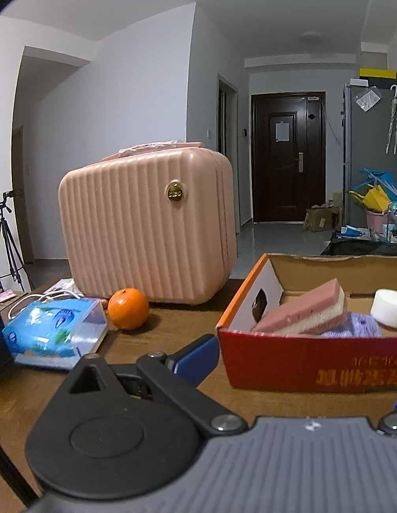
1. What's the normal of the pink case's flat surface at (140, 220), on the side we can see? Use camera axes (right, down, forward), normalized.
[-0.36, 0.30, -0.88]
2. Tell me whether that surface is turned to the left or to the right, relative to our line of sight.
Left
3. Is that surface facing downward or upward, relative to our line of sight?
Down
